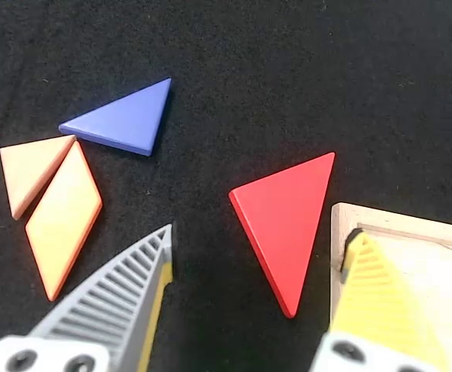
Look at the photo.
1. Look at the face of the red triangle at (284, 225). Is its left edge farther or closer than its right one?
Closer
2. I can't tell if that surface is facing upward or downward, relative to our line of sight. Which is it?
Up
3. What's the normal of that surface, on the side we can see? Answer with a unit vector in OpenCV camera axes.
x=0.24, y=-0.34, z=-0.91
